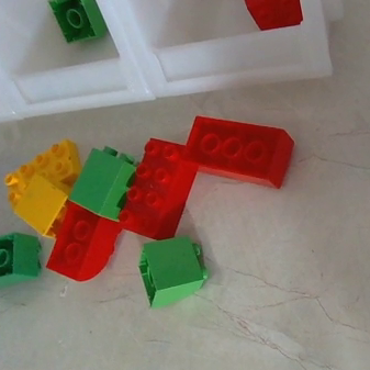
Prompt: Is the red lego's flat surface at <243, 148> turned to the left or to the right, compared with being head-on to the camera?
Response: left

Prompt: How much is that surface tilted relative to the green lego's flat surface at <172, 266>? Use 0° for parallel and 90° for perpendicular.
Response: 49 degrees

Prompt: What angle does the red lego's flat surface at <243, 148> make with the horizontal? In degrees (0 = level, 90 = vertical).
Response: 4 degrees

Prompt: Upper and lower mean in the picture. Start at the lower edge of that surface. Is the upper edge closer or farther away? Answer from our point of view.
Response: farther away

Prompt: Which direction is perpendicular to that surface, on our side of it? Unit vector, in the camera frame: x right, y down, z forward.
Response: x=-0.60, y=-0.25, z=-0.76

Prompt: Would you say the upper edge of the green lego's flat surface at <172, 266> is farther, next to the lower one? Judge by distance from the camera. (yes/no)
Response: yes

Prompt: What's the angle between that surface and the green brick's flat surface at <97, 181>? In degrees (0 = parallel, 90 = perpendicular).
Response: 44 degrees

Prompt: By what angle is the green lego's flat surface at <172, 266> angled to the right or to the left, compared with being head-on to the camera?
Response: 8 degrees right

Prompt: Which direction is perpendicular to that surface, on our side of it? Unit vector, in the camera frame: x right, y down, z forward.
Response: x=0.17, y=-0.57, z=-0.80

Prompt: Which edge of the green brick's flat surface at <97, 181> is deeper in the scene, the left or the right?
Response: left

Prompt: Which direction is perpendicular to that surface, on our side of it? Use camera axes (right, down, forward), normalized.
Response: x=-0.54, y=-0.31, z=-0.79

